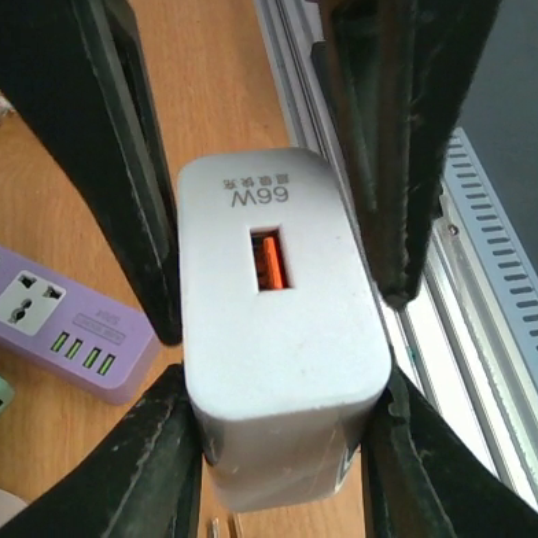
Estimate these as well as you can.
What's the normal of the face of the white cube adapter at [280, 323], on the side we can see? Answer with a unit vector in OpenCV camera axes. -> (0.00, -0.54, -0.84)
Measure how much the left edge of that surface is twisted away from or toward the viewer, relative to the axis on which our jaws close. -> 1° toward.
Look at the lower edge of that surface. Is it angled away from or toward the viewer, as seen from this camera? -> Toward.
